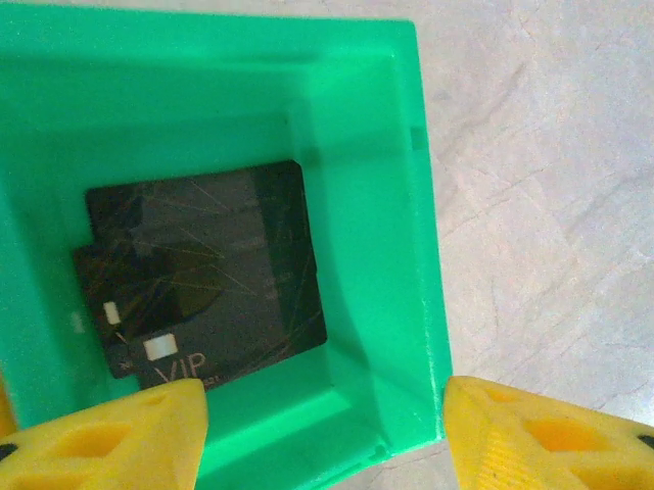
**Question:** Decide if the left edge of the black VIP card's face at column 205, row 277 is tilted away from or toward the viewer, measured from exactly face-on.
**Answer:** toward

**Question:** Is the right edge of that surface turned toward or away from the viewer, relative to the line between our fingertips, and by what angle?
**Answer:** 29 degrees away

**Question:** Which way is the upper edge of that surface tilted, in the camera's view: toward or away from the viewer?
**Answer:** toward

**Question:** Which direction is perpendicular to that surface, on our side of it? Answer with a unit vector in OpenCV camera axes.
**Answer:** (0.49, 0.10, -0.87)

